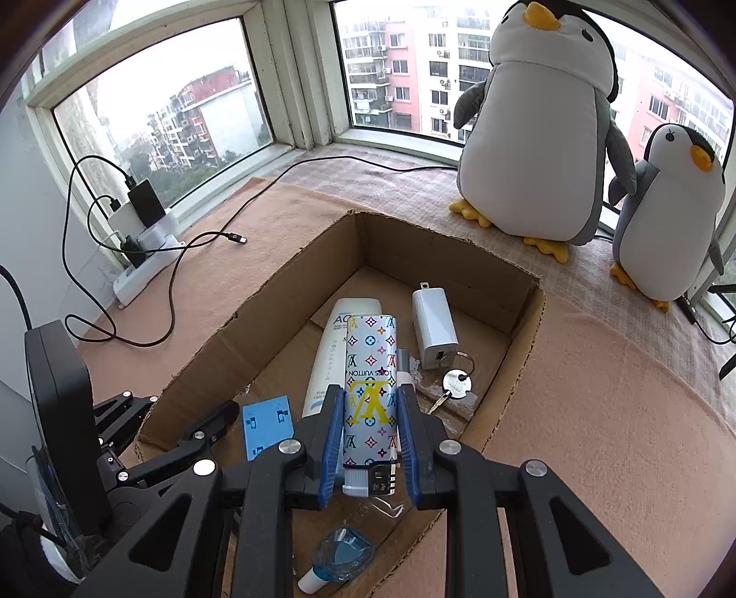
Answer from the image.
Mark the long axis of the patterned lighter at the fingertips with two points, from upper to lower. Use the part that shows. (373, 314) and (368, 496)
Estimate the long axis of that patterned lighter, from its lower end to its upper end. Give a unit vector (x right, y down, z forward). [0.03, -0.89, 0.45]
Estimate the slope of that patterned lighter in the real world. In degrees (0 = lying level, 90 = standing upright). 11°
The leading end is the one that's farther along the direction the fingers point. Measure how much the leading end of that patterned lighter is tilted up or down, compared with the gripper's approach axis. up by 53°
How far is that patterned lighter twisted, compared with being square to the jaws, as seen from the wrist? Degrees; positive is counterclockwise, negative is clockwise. -2
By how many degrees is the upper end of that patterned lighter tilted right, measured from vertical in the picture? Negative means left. 2
